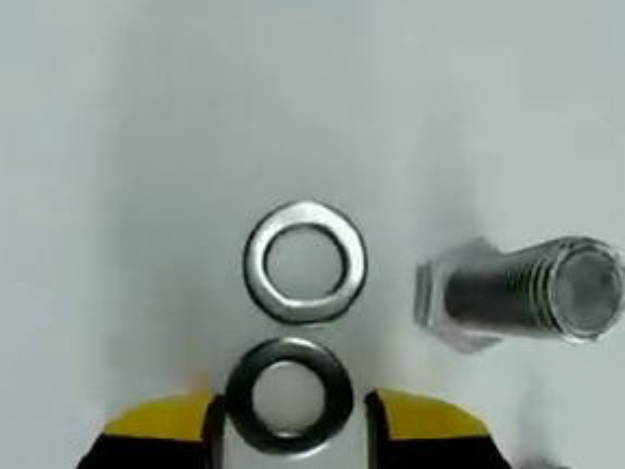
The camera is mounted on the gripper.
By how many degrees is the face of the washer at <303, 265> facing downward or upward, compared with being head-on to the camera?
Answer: 5 degrees up
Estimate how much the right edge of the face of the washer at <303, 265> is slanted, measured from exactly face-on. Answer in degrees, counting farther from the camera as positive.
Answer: 0
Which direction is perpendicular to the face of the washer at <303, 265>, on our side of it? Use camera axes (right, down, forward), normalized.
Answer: (0.01, -0.15, -0.99)
